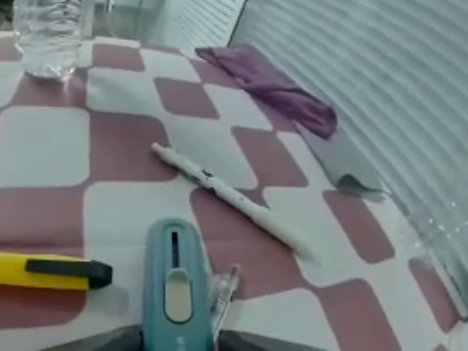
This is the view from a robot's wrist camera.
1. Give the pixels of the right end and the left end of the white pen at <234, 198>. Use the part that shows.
<317, 256> and <152, 144>
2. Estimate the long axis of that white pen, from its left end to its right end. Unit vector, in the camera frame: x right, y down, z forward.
x=0.83, y=0.55, z=-0.08
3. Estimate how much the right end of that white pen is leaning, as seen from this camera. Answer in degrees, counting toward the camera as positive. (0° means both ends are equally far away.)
2
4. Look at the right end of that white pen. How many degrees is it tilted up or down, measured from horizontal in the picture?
Down by 34°
